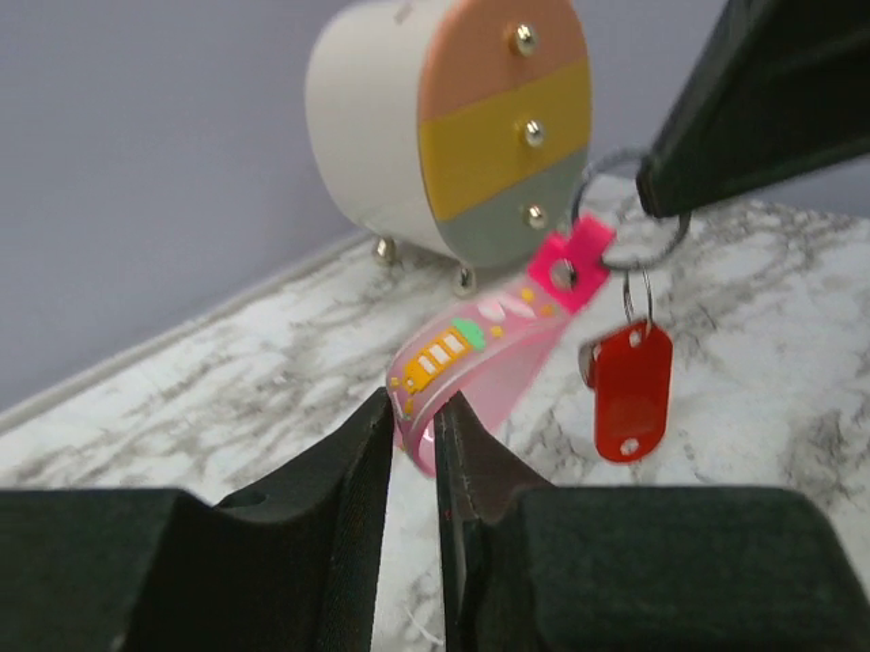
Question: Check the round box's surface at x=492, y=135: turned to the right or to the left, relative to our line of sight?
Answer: Right.

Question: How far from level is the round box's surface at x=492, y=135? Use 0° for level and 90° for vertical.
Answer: 89 degrees.

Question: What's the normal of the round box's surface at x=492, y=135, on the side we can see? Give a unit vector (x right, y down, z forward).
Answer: [0.66, 0.32, -0.68]

